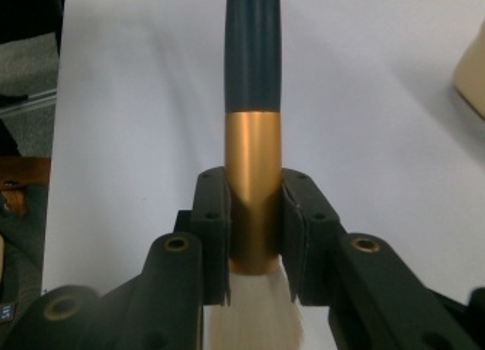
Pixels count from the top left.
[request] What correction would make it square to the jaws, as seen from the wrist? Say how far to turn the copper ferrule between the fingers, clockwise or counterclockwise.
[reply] Turn it clockwise by 3 degrees.
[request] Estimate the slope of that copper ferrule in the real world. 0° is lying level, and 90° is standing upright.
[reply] 42 degrees.
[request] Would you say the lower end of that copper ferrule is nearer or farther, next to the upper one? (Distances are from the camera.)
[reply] Farther.
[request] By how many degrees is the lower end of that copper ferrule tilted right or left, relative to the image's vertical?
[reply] Right by 2 degrees.
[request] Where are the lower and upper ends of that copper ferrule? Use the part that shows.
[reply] x=256, y=273 and x=252, y=111
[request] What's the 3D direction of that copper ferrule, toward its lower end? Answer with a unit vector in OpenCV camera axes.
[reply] (0.03, 0.99, 0.16)
